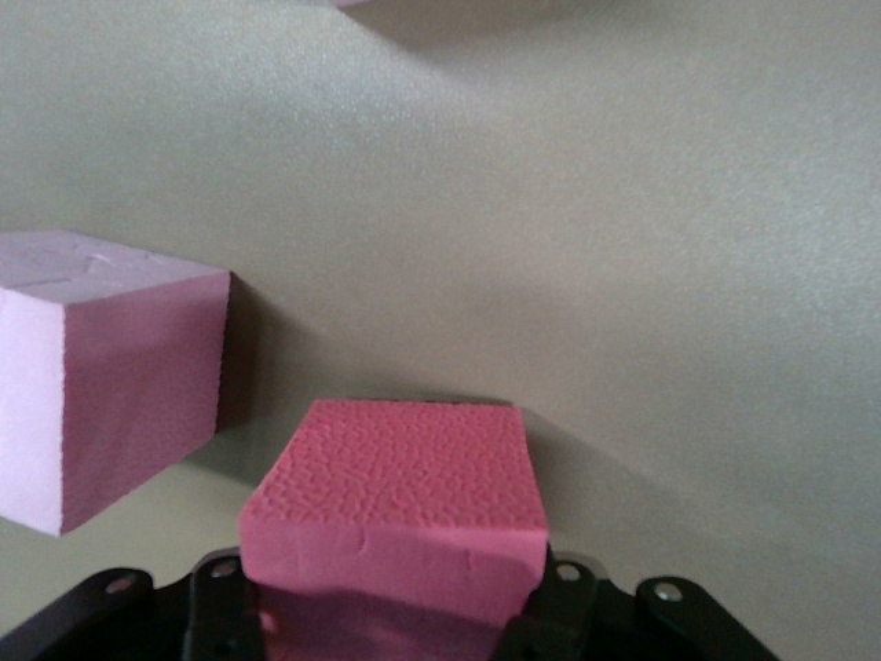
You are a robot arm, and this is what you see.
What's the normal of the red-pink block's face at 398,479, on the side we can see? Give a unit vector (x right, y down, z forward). [0.03, -0.96, -0.29]
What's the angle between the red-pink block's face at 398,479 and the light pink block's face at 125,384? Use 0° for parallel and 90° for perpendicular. 81°
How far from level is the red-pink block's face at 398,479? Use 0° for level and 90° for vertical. 87°
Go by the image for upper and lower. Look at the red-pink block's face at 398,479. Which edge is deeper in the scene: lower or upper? The upper edge
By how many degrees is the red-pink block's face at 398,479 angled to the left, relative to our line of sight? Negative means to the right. 0
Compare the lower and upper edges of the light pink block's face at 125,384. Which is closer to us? The upper edge
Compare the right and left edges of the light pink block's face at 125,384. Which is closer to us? The left edge
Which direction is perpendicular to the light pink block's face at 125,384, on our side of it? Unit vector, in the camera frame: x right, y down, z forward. [0.95, 0.25, -0.18]
